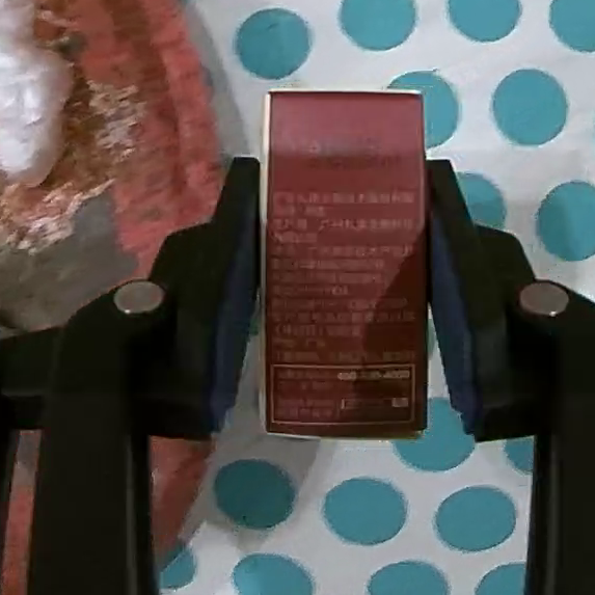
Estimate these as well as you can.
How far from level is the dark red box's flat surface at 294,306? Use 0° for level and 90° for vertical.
3 degrees.
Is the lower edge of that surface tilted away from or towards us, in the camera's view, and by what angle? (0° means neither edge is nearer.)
Away by 4 degrees.
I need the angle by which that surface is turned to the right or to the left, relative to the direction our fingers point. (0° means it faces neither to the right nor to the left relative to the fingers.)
Left by 1 degree.
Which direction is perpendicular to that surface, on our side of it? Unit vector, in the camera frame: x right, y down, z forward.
(-0.06, 0.05, -1.00)
